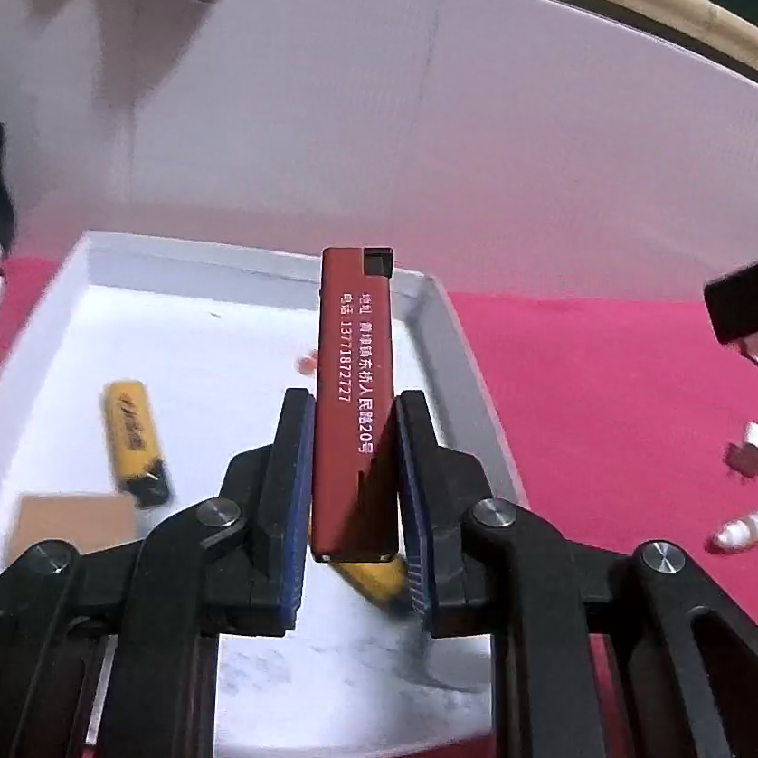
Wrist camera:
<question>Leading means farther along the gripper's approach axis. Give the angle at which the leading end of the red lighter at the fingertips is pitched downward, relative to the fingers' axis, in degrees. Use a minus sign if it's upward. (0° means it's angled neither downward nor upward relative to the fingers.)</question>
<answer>-36</answer>
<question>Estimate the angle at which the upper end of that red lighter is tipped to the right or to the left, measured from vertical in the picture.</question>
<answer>To the right by 1°</answer>
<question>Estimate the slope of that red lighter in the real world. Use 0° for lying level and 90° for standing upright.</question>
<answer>19°</answer>
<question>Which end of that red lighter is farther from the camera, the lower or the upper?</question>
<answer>The upper end</answer>
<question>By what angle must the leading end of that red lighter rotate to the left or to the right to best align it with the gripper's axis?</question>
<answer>Turn it to the left by 2°</answer>
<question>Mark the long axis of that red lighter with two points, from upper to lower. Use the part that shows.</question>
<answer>column 357, row 247 and column 352, row 561</answer>
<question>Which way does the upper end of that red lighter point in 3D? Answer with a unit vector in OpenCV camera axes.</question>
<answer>[-0.01, -0.88, 0.47]</answer>
